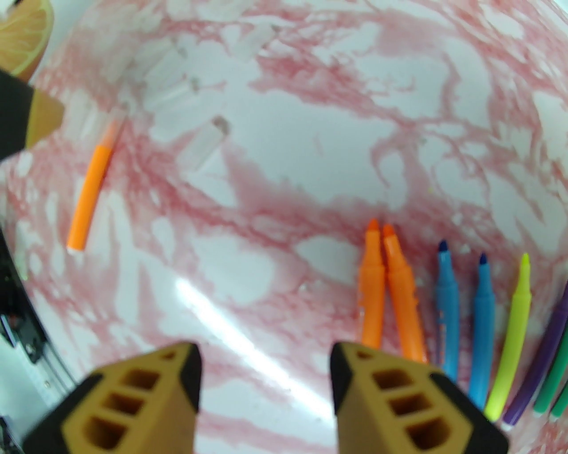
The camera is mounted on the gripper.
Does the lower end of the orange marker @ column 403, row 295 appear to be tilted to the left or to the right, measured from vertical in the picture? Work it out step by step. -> Ends: lower column 415, row 366; upper column 386, row 224
Result: Right.
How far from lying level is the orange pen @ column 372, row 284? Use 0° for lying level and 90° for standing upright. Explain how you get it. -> Ends: lower column 371, row 348; upper column 370, row 219
Axis, upper to lower (right, down, forward): (0.02, 0.99, -0.15)
Up: (-0.21, -0.07, -0.98)
Result: 4 deg.
